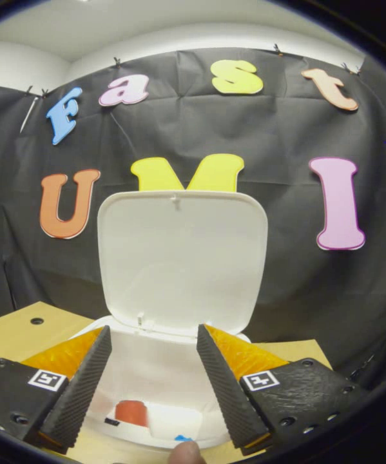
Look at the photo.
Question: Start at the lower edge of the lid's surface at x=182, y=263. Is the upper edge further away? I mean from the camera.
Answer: no

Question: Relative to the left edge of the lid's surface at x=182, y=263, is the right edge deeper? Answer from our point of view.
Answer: no

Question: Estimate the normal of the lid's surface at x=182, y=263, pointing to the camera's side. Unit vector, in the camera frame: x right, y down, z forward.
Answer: [-0.16, 0.13, -0.98]

